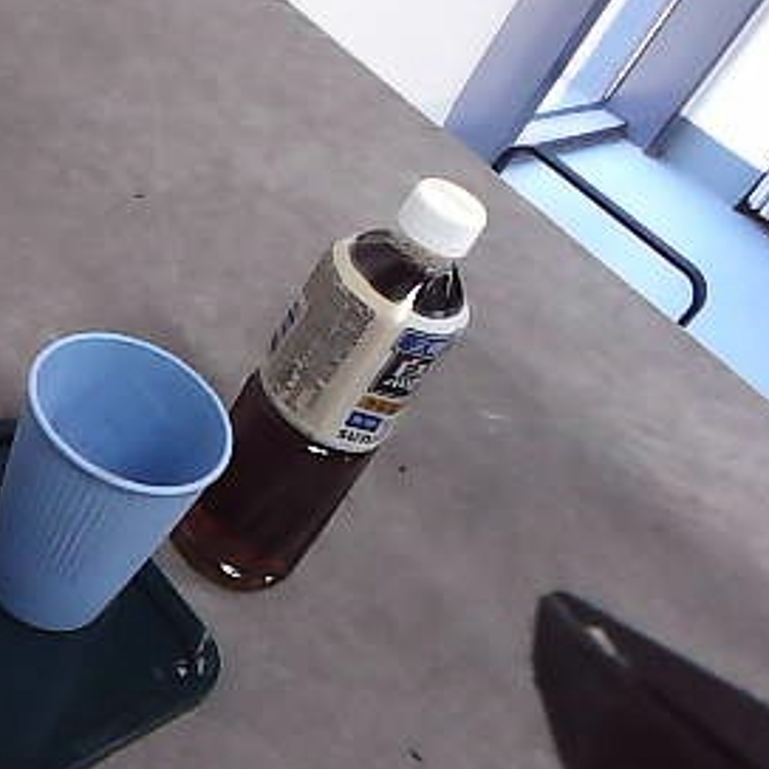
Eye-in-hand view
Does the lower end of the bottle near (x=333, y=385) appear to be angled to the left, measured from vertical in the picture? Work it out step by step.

Ends: lower (x=221, y=586); upper (x=447, y=180)
Result: Yep.

